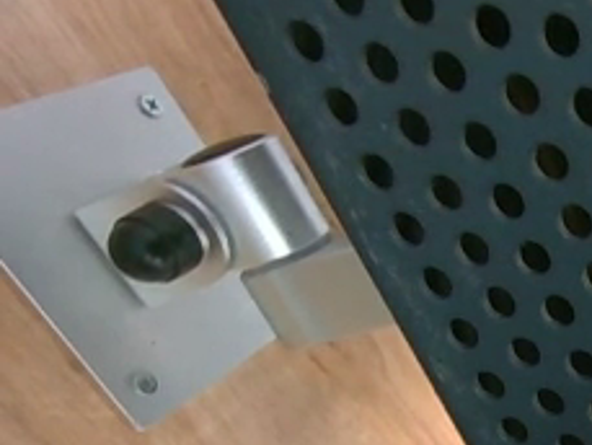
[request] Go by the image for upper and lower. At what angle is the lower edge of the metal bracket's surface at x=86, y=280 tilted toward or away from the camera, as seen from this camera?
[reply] 22° toward the camera
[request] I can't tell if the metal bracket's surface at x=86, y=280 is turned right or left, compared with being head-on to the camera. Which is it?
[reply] Right
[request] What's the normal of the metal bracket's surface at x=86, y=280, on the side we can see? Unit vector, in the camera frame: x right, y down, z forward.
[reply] x=0.67, y=-0.34, z=-0.66
